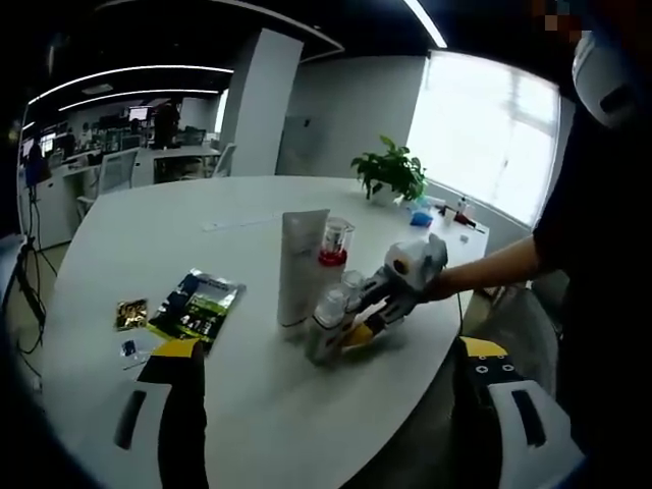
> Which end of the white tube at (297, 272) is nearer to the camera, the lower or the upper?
Upper.
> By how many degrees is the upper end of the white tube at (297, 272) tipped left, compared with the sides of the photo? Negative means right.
-6
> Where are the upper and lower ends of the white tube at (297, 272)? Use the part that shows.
(306, 206) and (291, 338)
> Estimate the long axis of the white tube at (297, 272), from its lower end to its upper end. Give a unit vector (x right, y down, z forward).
[0.16, -0.88, -0.44]
